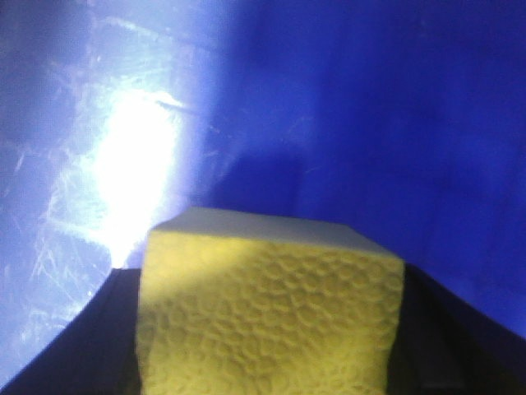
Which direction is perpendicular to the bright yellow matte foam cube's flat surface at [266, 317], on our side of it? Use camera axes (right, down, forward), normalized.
x=0.11, y=-0.01, z=-0.99
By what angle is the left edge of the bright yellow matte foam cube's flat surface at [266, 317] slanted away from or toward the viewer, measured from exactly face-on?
7 degrees toward
